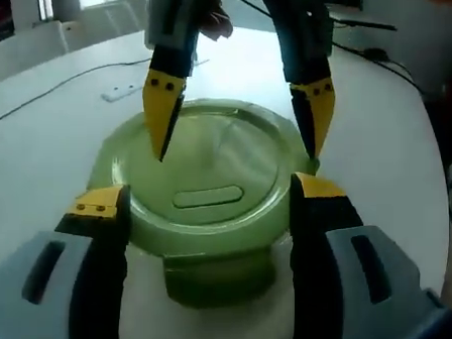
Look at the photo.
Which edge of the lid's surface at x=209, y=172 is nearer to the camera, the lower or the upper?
the lower edge
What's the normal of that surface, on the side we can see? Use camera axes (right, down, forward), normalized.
[0.02, -0.68, -0.73]
